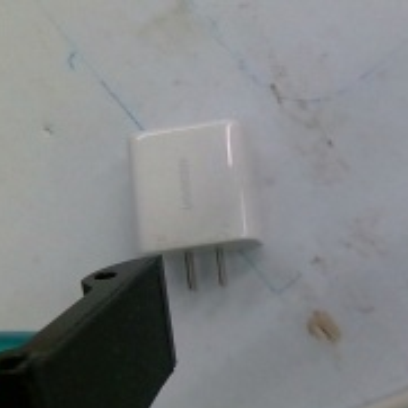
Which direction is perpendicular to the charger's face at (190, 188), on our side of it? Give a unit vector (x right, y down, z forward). (-0.30, -0.23, -0.93)
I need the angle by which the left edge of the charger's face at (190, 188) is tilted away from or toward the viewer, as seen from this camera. 19° away from the viewer
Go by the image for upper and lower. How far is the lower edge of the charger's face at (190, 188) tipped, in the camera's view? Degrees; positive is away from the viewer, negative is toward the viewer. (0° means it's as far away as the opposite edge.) -16
